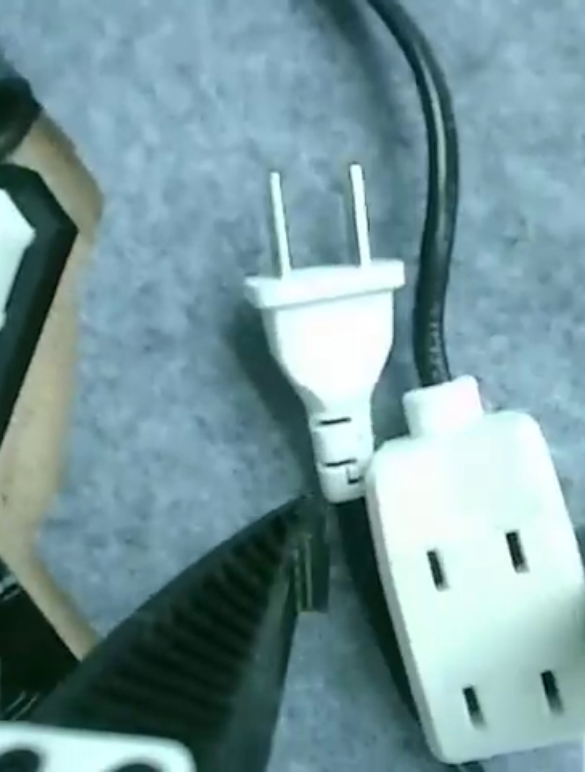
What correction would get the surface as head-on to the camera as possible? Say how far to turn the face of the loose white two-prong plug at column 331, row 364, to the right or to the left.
Turn it 7° left.
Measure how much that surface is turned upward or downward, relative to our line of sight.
12° down.
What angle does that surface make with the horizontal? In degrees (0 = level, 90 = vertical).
20°.
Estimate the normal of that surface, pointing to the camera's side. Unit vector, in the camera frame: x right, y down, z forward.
(0.07, 0.24, -0.97)
